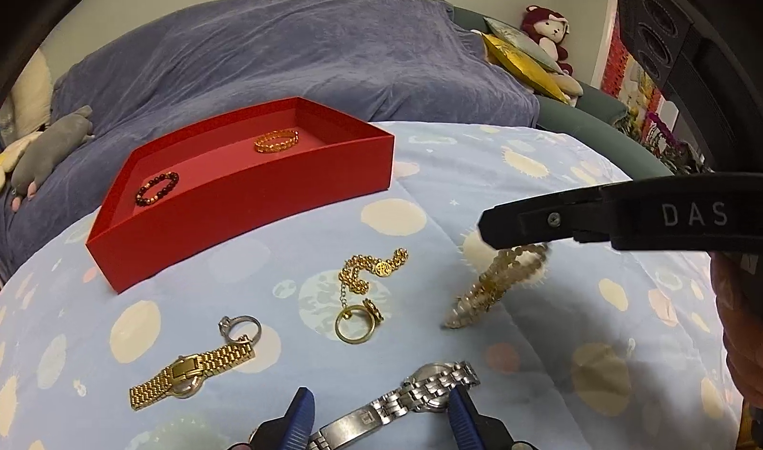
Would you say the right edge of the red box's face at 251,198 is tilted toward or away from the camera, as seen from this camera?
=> away from the camera
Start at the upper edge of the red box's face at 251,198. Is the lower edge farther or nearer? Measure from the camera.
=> farther
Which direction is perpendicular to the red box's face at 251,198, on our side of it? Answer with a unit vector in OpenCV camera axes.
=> [0.53, 0.53, -0.66]
